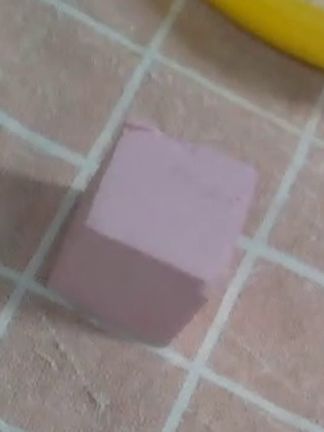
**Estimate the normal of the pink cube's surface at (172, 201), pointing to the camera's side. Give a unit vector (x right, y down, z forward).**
(0.33, -0.49, -0.81)

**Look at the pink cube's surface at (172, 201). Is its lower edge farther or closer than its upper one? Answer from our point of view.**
Closer

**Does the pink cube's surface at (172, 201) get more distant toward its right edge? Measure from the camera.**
Yep

